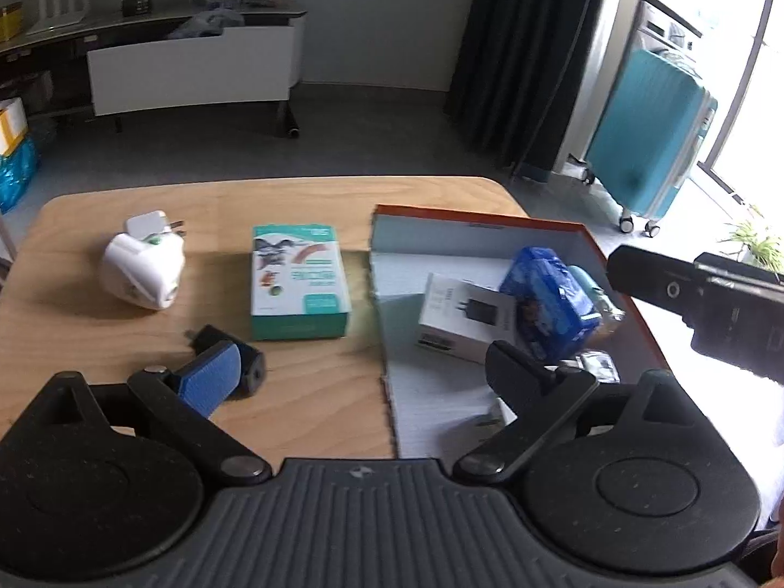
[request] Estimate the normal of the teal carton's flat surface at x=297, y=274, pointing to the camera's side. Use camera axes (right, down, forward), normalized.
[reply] x=0.17, y=-0.67, z=-0.72
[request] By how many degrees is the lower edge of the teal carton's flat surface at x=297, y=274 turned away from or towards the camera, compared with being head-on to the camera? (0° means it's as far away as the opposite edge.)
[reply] towards the camera by 45°
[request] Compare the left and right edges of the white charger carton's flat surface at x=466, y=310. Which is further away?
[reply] the right edge
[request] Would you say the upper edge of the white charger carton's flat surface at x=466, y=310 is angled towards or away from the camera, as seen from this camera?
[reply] away from the camera
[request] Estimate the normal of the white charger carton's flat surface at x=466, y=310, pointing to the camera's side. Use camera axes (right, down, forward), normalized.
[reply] x=0.18, y=-0.65, z=-0.73
